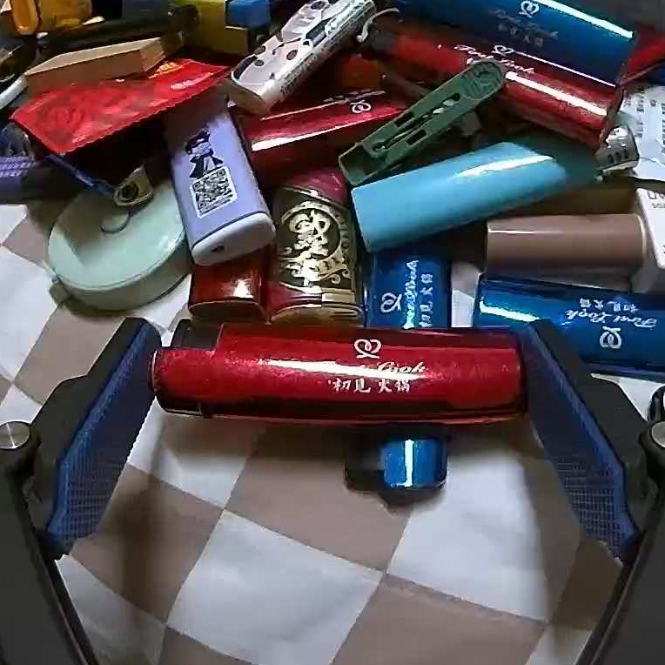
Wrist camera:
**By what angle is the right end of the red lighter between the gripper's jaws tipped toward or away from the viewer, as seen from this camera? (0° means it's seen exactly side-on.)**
0 degrees

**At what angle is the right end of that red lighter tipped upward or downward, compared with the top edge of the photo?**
down by 1 degree

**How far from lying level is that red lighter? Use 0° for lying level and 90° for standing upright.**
9 degrees

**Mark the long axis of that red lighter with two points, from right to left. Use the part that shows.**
(523, 371) and (152, 367)

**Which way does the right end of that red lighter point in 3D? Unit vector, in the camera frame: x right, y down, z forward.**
[1.00, 0.01, -0.01]

